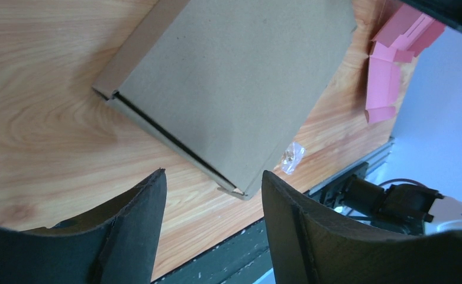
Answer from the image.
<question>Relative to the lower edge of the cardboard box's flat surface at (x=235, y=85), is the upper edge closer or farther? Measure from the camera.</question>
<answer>Closer</answer>
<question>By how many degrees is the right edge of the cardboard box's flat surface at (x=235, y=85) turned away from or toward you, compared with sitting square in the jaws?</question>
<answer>38 degrees away</answer>
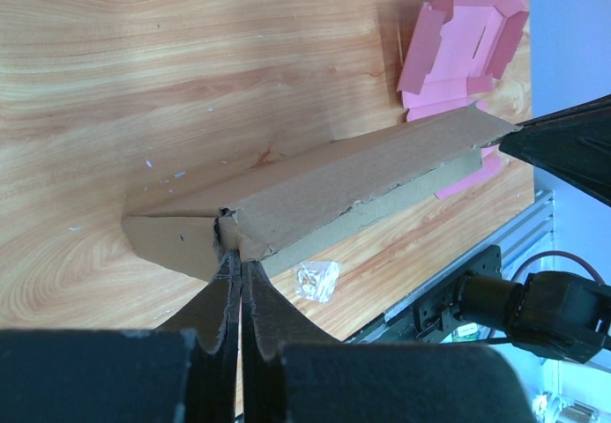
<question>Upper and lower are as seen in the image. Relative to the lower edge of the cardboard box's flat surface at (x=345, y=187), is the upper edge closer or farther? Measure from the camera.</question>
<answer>Farther</answer>
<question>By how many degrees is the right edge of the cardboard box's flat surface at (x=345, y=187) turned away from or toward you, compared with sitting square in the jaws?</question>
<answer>7 degrees away</answer>
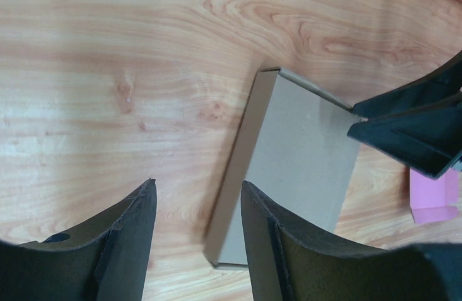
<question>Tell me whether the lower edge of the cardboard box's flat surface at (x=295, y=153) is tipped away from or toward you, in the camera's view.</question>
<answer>Away</answer>
